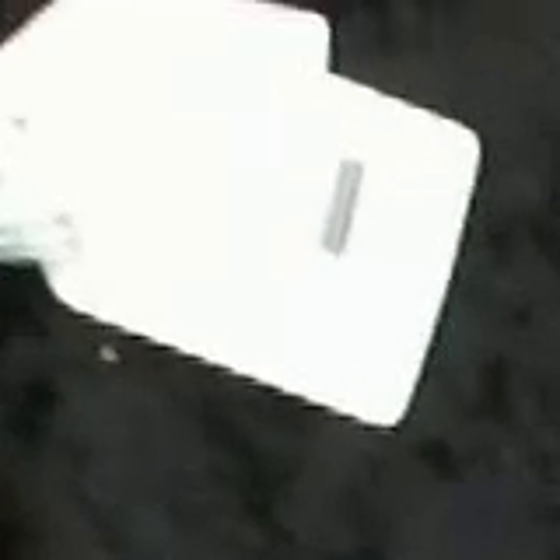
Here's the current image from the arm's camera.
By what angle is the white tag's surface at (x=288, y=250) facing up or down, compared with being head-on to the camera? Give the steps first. Normal (right, down, forward): (-0.32, -0.08, -0.94)
Result: 6° up
